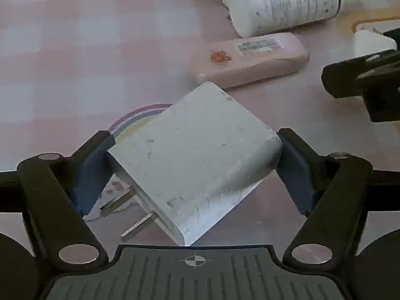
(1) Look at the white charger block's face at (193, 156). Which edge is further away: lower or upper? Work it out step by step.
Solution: Normal (right, down, forward): x=0.01, y=-0.50, z=-0.87
Result: upper
